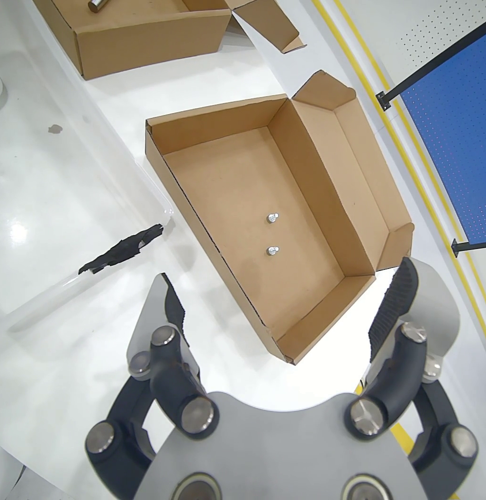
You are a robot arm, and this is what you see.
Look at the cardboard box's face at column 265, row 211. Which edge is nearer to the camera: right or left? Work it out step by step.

Normal (right, down, forward): [0.34, -0.12, -0.93]
Result: the left edge

